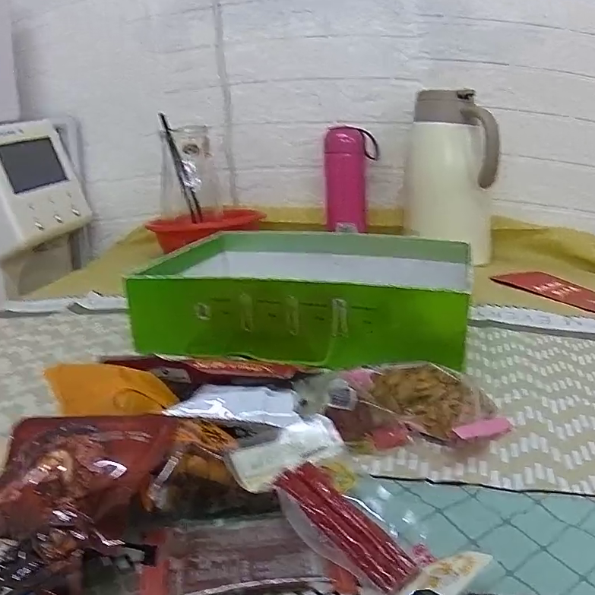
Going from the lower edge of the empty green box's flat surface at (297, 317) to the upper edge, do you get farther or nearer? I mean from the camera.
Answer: Nearer
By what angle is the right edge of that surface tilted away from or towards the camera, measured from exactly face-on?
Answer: 18° towards the camera
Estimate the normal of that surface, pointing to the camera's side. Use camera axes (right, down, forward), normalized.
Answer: [-0.29, 0.29, -0.91]
